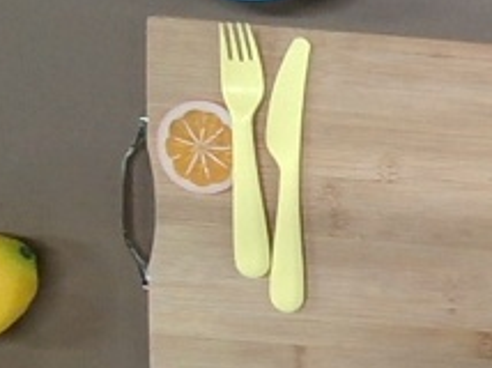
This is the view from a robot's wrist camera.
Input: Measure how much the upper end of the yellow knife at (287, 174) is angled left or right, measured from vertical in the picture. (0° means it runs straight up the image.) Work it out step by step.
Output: Ends: upper (287, 36); lower (289, 311)
Result: 0 deg
